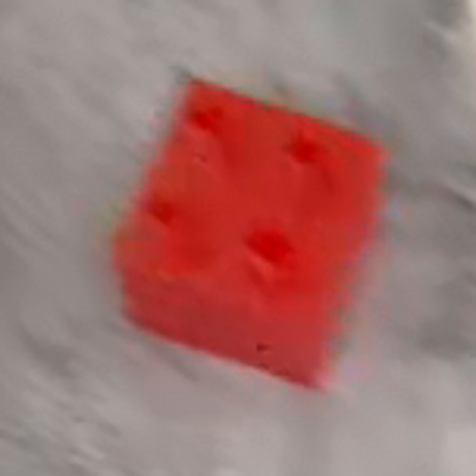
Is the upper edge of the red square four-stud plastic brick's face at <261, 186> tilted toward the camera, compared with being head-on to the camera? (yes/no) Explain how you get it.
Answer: Normal (right, down, forward): [-0.11, -0.49, -0.87]
Result: no
